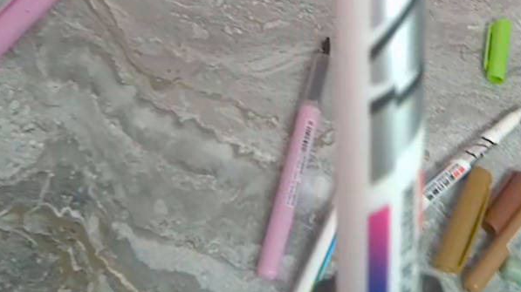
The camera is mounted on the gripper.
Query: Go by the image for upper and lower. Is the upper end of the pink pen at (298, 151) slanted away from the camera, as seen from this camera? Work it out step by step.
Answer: Ends: upper (327, 38); lower (266, 278)
Axis, lower to upper (right, down, forward): (0.27, -0.91, 0.30)
Result: Yes.
